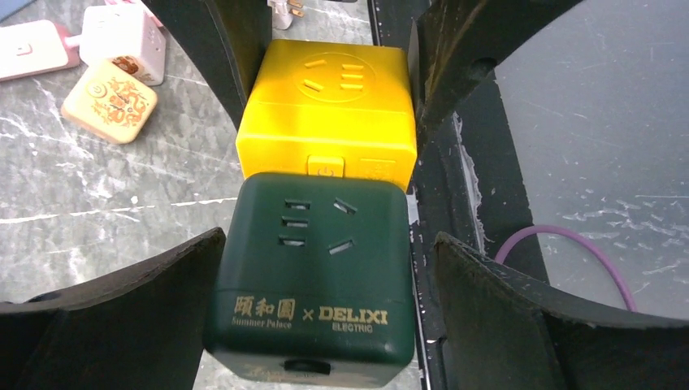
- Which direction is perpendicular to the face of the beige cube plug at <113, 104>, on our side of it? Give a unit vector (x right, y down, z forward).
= [0.65, 0.08, -0.75]
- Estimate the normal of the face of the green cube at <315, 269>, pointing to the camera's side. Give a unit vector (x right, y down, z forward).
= [0.05, -0.56, -0.83]
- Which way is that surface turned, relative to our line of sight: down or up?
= up
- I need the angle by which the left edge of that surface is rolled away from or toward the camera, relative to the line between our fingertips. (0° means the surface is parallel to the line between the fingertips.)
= toward the camera by 2 degrees
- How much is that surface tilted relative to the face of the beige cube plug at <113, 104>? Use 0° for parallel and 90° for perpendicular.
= 52 degrees
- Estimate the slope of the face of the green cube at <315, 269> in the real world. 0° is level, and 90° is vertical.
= 18 degrees
